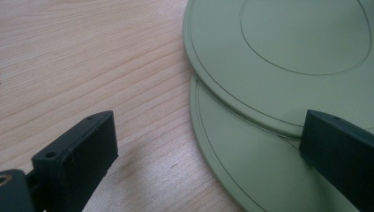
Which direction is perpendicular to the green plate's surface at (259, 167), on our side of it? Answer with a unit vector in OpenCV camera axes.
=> x=-0.03, y=-0.44, z=-0.90
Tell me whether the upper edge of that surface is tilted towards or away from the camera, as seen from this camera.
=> Away
